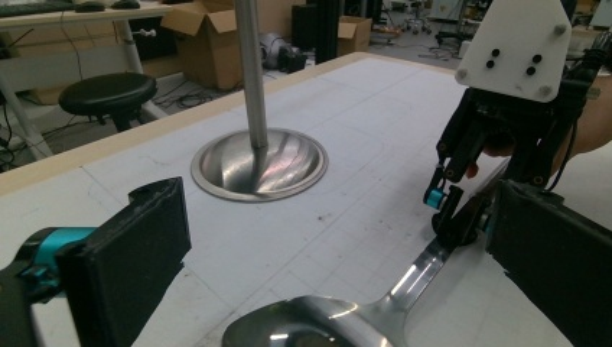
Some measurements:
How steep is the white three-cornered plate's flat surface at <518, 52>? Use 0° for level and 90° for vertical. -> 61 deg
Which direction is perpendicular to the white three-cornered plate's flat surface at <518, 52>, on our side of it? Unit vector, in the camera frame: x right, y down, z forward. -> [-0.48, 0.02, -0.88]
